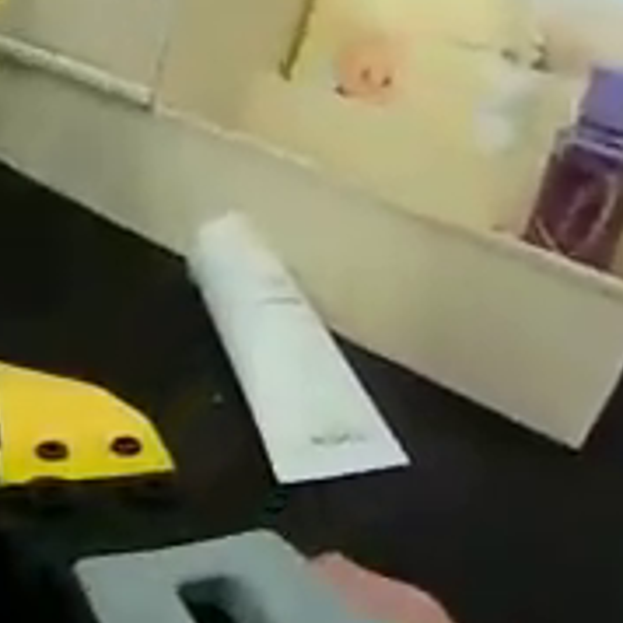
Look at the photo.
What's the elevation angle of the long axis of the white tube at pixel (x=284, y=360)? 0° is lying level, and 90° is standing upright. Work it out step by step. Ends: upper (x=205, y=223); lower (x=353, y=499)
Axis, lower to upper (right, down, forward): x=-0.47, y=-0.68, z=0.56
Up: x=0.32, y=-0.87, z=-0.38
Result: 13°
